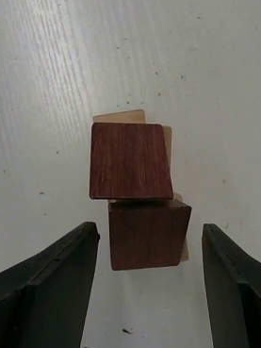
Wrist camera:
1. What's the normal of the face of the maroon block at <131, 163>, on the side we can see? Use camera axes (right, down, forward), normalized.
(0.09, -0.42, -0.90)
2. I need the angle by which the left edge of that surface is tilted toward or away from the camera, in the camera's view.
toward the camera by 6°
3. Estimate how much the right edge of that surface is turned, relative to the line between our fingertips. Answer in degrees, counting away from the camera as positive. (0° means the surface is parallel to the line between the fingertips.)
10
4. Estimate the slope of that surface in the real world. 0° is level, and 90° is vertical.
27°
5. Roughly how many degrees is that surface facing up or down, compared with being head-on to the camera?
up by 27°
